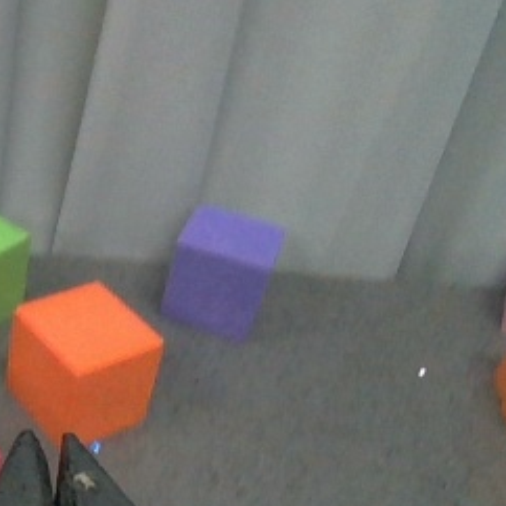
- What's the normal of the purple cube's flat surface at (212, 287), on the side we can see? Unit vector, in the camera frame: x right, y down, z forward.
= (-0.22, 0.44, -0.87)
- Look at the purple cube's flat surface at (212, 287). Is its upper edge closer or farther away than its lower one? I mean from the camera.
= closer
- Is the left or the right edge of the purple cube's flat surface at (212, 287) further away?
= left
